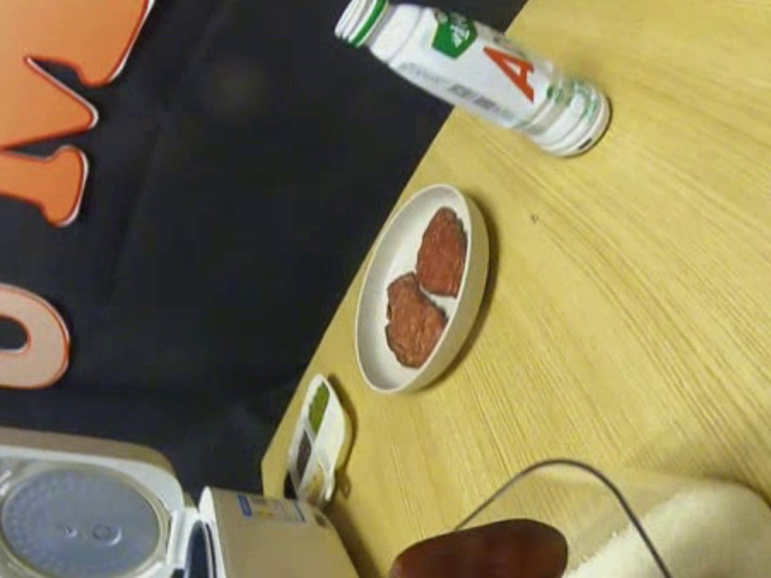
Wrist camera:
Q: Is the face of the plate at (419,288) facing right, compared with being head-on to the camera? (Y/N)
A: N
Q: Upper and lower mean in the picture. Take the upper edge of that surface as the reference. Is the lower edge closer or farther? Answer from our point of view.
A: Closer
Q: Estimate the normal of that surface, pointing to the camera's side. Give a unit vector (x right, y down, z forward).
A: x=-0.89, y=-0.24, z=-0.39
